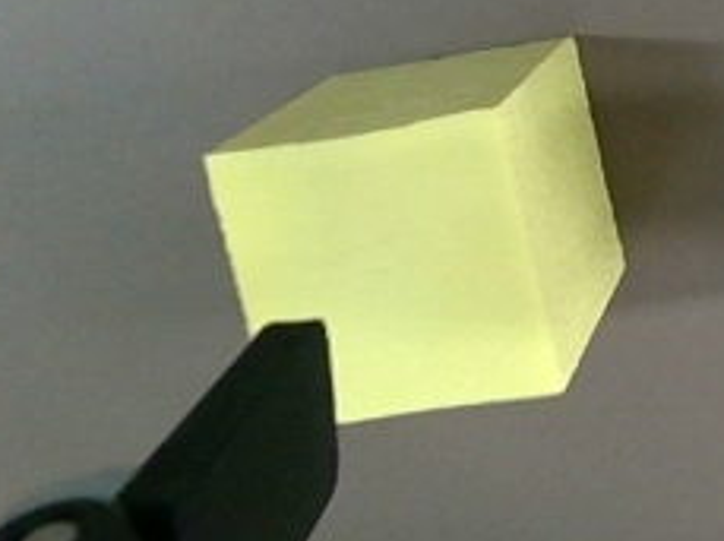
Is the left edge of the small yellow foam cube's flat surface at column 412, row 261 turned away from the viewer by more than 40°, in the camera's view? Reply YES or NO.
NO
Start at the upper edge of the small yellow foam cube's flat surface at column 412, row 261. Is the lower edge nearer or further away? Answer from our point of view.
Further away.
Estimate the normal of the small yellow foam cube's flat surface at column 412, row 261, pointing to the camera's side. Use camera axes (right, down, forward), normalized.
[-0.39, 0.38, -0.84]
